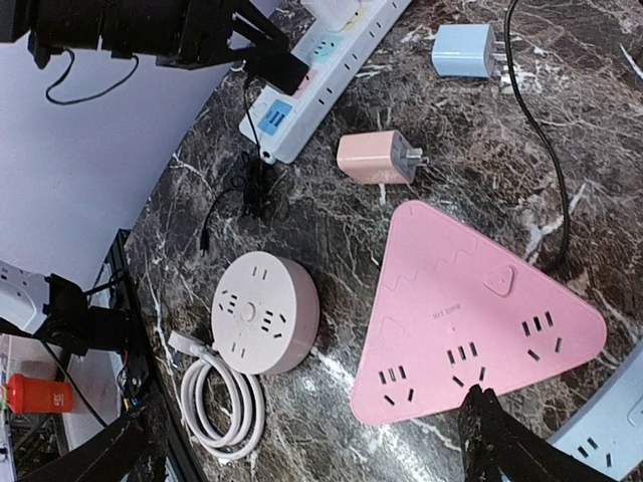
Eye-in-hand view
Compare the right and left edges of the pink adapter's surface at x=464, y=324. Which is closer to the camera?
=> The right edge
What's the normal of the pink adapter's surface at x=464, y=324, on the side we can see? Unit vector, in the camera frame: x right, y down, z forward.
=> (-0.54, -0.08, -0.84)
